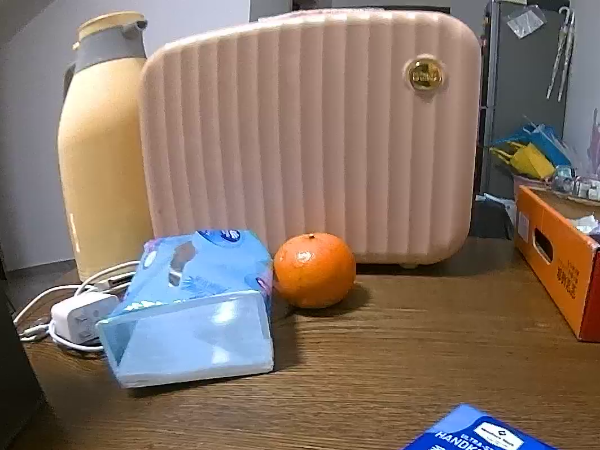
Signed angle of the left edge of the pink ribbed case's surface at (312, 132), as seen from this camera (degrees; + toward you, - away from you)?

-12

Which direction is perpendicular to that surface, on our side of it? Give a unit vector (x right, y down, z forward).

(-0.22, 0.27, -0.94)

